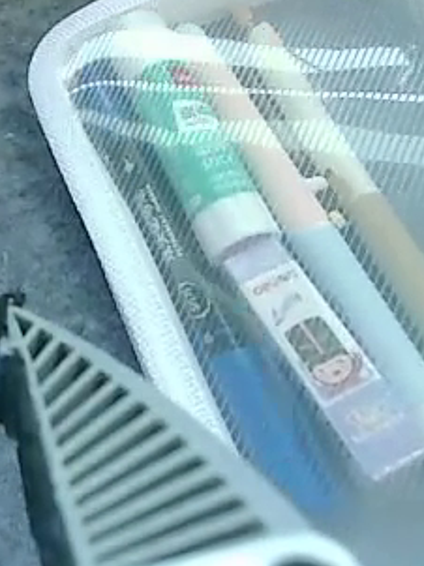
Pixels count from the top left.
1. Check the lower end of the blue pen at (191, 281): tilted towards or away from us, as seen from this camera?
towards
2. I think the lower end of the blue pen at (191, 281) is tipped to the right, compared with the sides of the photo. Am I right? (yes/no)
yes
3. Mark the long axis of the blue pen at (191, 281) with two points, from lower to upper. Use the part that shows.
(318, 514) and (78, 71)
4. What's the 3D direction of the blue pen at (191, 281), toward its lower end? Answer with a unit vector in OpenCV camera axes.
x=0.43, y=0.80, z=-0.43
